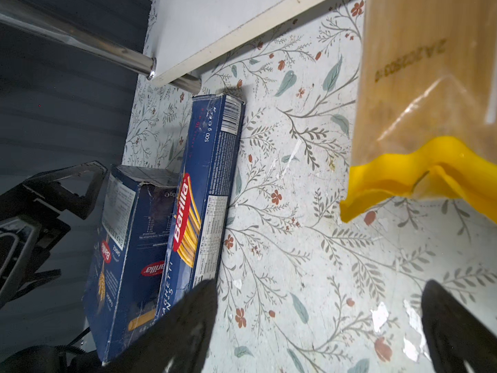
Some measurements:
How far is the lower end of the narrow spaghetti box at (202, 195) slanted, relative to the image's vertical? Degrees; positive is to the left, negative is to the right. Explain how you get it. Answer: Ends: lower (182, 316); upper (220, 92)
Result: 10
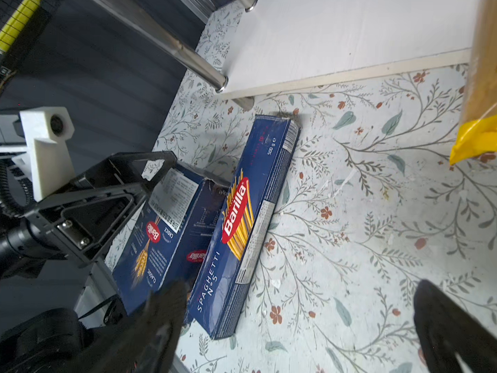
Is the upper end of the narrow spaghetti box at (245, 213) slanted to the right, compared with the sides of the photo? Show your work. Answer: Ends: upper (278, 115); lower (204, 336)
Result: Yes.
